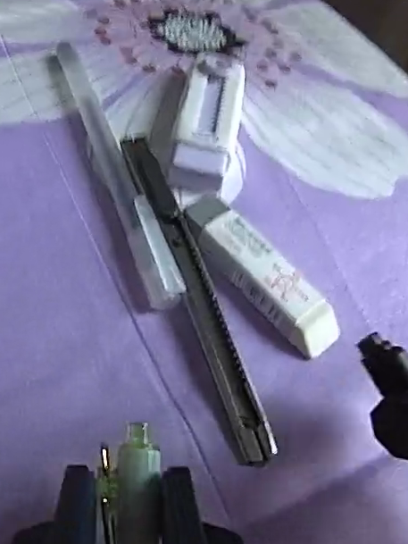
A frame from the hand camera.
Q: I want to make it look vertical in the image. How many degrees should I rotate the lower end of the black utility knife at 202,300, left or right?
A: turn it 21 degrees left
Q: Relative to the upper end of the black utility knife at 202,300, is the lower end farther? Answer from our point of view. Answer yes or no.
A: no
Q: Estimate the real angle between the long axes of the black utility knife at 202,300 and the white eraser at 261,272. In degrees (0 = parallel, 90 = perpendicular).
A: 21 degrees
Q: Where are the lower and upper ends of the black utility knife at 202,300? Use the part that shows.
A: 262,465 and 136,136
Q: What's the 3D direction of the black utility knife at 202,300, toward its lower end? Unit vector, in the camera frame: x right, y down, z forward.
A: (0.33, 0.84, -0.42)
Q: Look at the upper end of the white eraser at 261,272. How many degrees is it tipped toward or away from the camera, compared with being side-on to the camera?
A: 14 degrees away from the camera
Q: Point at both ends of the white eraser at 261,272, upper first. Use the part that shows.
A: 190,199 and 329,347
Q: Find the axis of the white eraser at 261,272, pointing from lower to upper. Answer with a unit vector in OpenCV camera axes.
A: (-0.64, -0.70, 0.31)
